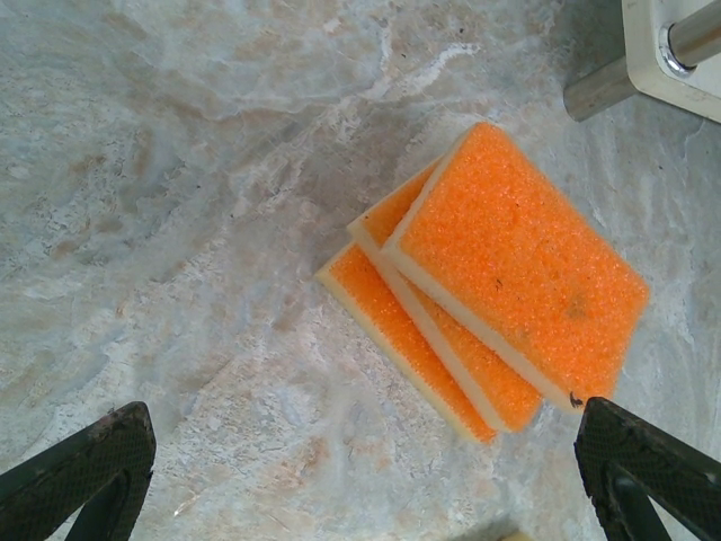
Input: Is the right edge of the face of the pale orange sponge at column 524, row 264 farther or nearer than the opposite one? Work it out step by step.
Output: Normal (right, down, forward): x=0.40, y=-0.12, z=-0.91
Result: Farther
